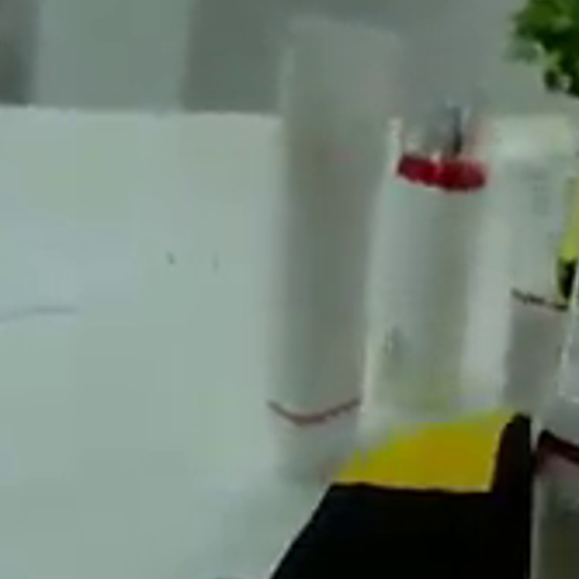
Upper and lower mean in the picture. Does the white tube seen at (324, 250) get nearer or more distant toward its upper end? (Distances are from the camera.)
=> Nearer.
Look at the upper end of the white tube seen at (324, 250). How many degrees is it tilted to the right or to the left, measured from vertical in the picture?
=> 6° to the right.
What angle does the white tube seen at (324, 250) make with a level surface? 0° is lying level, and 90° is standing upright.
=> 87°.
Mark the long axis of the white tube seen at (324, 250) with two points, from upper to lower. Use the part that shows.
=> (356, 23) and (311, 478)
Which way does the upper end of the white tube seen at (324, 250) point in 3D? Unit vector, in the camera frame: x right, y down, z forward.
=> x=0.10, y=-0.94, z=-0.31
